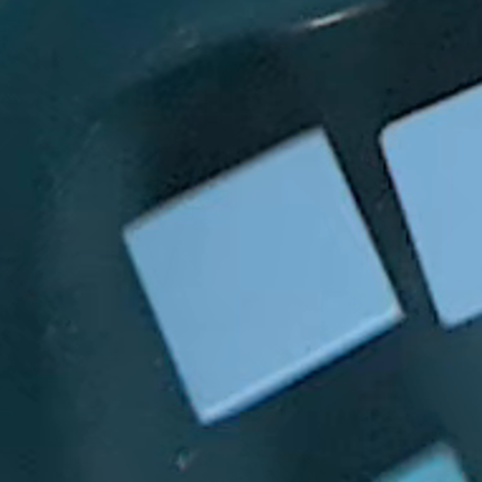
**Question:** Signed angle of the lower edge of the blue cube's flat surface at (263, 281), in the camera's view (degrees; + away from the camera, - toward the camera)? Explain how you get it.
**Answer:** Normal (right, down, forward): [-0.13, -0.05, -0.99]
Result: -2

